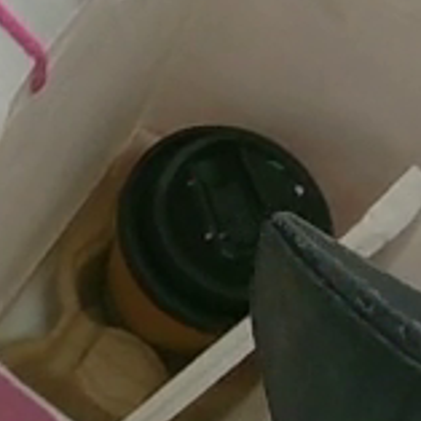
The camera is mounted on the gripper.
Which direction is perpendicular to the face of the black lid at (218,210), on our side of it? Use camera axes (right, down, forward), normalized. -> (0.30, -0.36, -0.88)
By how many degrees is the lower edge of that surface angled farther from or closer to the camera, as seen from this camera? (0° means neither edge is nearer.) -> Closer by 22 deg
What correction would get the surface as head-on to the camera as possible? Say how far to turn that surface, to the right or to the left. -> Turn it left by 19 deg
